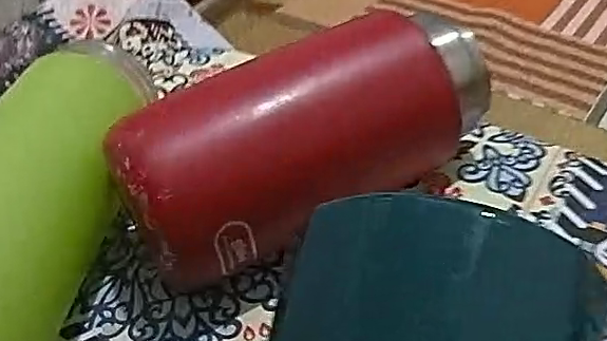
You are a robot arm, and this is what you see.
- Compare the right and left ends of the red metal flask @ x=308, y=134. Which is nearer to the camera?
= left
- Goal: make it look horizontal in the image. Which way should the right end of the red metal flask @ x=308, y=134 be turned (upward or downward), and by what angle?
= turn it 27° down
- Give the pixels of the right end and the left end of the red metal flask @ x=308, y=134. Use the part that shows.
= x=483, y=50 and x=136, y=225
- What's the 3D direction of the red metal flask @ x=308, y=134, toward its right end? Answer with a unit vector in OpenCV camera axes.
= (0.85, -0.45, 0.27)
